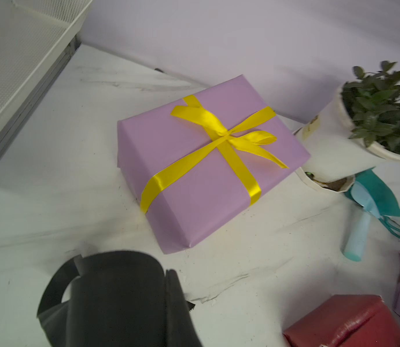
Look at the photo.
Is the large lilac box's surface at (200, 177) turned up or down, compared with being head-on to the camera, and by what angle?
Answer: up by 24°
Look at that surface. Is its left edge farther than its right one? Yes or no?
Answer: no
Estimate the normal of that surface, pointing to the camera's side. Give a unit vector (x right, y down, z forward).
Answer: [0.34, -0.40, -0.85]
